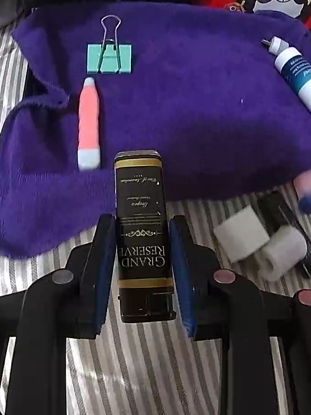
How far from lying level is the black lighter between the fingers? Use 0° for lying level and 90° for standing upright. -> 6 degrees
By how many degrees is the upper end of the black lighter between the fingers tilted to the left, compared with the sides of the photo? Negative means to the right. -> 3
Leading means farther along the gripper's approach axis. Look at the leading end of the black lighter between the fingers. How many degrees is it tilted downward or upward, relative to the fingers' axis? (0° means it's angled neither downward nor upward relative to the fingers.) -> 50 degrees up
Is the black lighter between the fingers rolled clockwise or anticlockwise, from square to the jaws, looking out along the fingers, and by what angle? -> 4 degrees anticlockwise
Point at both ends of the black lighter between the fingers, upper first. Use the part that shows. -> <137, 150> and <145, 322>
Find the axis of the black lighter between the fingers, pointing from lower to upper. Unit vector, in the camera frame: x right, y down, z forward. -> x=-0.06, y=-0.97, z=0.23
